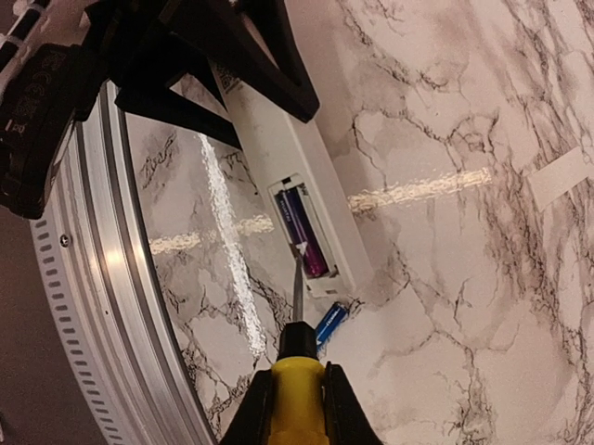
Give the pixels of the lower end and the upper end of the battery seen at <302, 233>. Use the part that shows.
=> <321, 276> and <282, 190>
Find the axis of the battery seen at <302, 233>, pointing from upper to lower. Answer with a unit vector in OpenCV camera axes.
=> [0.41, 0.91, 0.02]
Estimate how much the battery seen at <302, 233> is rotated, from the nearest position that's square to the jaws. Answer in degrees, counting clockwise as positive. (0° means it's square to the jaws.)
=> -26
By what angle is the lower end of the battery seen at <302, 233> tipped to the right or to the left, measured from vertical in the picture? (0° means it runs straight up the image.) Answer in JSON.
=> {"direction": "right", "degrees": 24}
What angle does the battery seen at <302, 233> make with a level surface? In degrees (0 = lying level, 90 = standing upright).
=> 0 deg
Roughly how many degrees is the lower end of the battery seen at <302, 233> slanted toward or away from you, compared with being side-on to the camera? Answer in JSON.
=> {"direction": "away", "degrees": 3}
